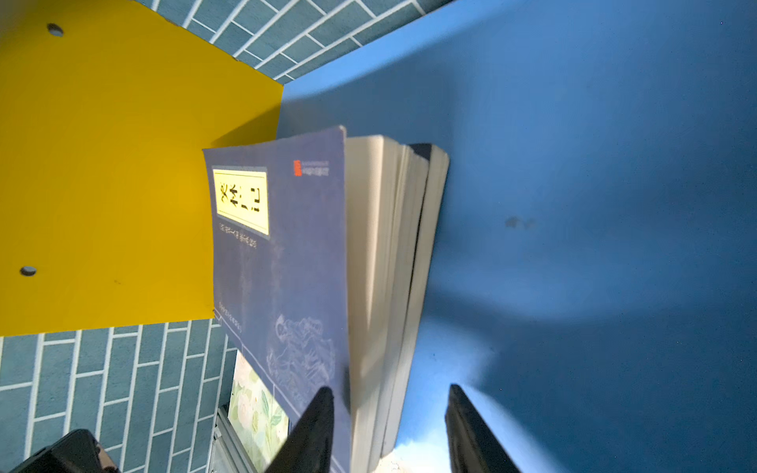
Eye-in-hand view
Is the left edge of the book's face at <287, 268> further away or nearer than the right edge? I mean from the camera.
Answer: further away
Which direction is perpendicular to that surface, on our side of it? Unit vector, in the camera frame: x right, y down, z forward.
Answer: x=-0.73, y=0.07, z=-0.68
